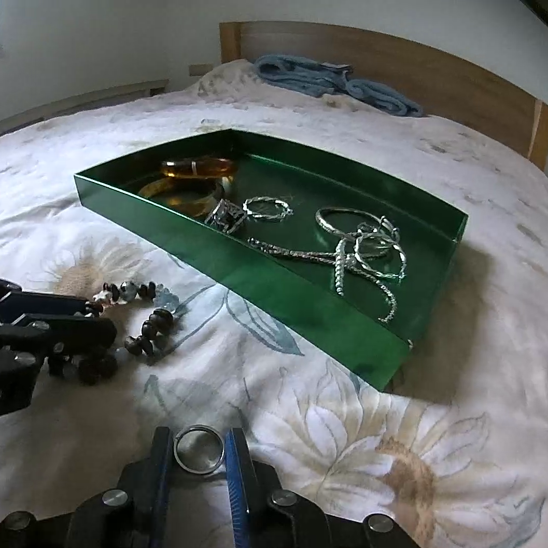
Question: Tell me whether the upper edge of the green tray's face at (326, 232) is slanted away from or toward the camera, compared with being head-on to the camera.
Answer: Away.

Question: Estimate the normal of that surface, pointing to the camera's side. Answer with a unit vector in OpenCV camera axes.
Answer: (0.11, -0.80, -0.59)

